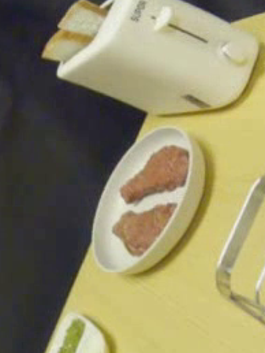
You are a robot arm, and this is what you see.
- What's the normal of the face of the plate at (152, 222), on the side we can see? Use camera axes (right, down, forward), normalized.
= [-0.84, -0.33, -0.44]
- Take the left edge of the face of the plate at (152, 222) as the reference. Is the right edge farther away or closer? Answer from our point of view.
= Closer.
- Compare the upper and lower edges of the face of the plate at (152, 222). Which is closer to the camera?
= The lower edge.
